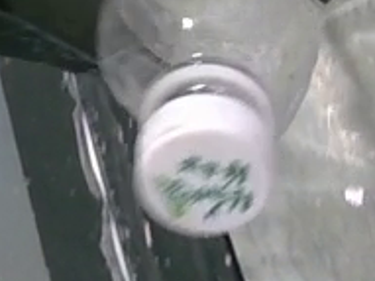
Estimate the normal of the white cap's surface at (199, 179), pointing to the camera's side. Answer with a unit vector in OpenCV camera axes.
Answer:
[-0.06, 0.50, -0.86]
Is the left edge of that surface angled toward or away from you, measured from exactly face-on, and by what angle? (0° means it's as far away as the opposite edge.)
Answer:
3° away from me
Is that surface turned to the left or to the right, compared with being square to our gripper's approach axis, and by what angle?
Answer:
2° to the left
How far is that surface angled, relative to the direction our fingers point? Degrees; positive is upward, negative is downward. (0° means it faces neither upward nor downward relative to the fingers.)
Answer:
29
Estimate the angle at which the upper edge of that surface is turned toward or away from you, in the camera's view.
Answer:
33° toward me
